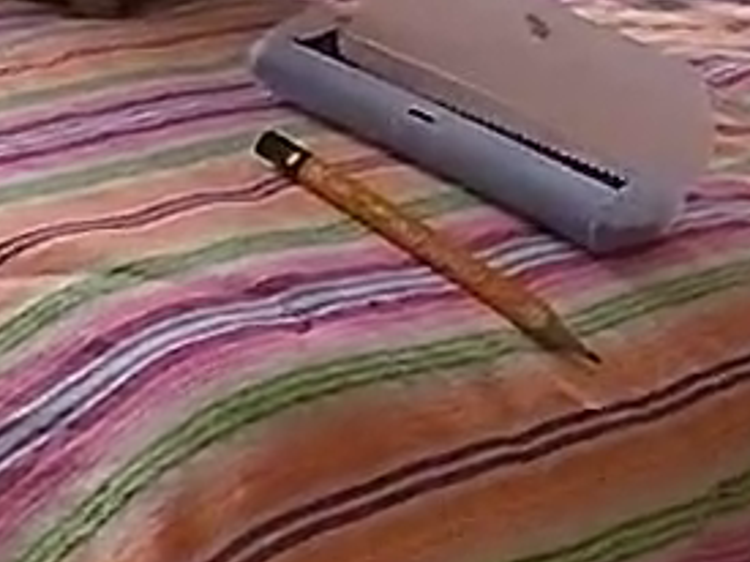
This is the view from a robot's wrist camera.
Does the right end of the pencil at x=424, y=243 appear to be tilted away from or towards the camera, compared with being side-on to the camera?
Towards
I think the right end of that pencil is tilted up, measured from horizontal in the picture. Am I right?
No
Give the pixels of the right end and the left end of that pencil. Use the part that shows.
x=589, y=353 and x=255, y=142
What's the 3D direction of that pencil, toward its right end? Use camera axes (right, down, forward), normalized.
(0.68, 0.43, -0.59)
